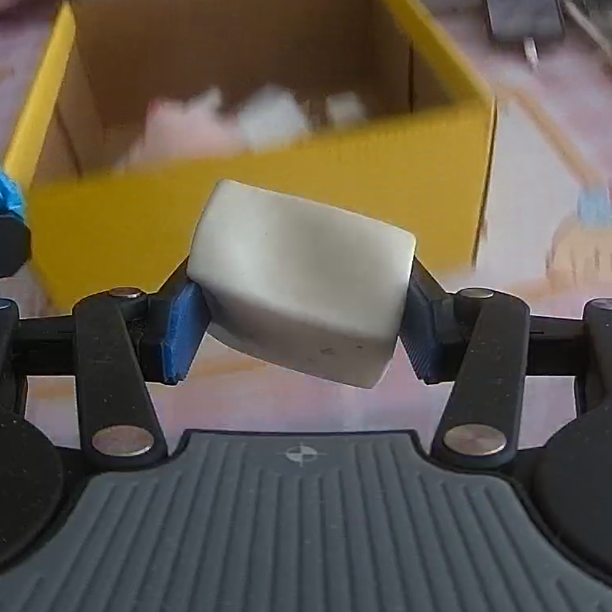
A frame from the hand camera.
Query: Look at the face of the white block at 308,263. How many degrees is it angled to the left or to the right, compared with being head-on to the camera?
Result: 0 degrees
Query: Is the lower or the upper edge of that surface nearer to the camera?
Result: the lower edge
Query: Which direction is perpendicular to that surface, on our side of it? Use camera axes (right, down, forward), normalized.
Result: (-0.01, -0.32, -0.95)
